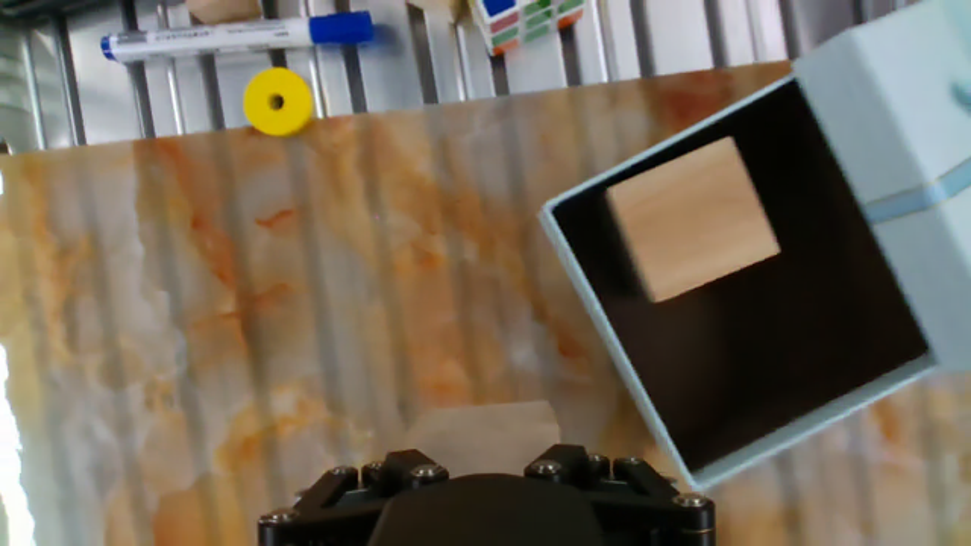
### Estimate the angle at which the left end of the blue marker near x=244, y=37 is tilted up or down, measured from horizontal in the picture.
Down by 4 degrees

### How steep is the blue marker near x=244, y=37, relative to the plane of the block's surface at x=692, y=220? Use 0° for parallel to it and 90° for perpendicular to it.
0 degrees

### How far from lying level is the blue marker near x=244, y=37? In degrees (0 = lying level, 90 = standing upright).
0 degrees

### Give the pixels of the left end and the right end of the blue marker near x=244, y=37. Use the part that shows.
x=102, y=49 and x=373, y=27

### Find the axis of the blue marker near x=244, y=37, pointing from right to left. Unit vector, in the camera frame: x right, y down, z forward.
[-1.00, 0.07, 0.04]

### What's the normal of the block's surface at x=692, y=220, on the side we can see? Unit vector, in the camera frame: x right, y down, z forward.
[-0.05, 0.02, -1.00]

